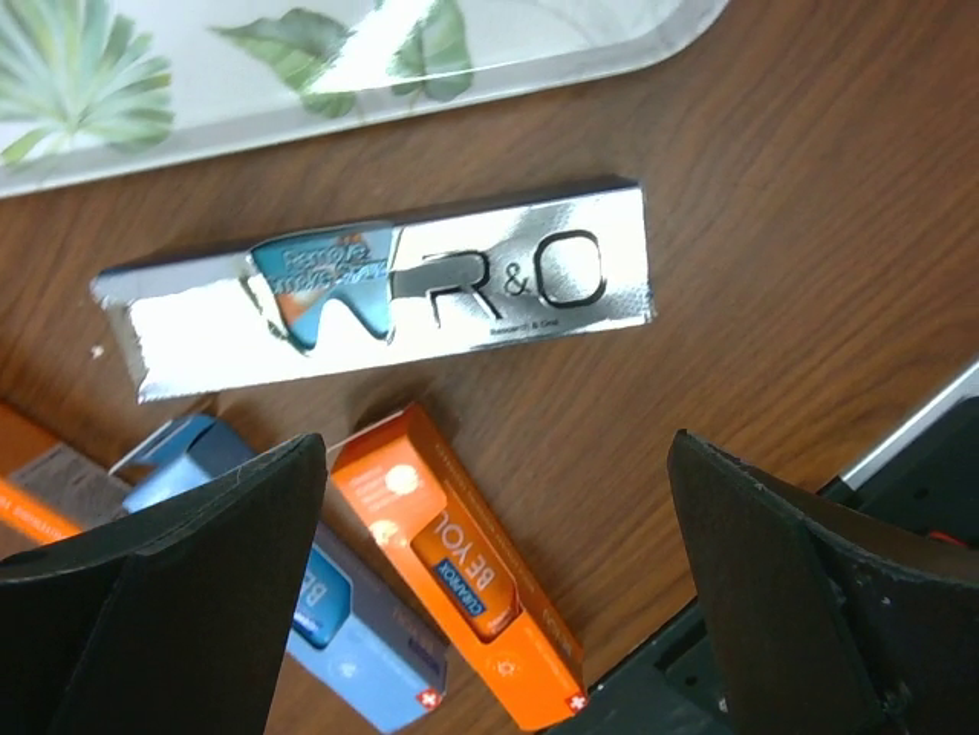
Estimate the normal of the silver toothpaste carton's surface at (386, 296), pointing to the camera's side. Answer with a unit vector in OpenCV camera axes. x=0.01, y=0.30, z=-0.95
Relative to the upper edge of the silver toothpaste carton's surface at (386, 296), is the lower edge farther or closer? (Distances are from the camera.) farther
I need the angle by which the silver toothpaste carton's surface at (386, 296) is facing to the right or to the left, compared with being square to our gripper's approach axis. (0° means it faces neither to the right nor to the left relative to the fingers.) 2 deg right
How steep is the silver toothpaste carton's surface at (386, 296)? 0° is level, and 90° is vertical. 1 deg
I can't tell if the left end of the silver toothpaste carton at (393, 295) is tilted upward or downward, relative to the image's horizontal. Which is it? down
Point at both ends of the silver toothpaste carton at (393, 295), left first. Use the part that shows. (108, 351) and (648, 246)
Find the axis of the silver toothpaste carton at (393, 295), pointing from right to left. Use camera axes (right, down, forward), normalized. x=-0.98, y=0.18, z=0.06
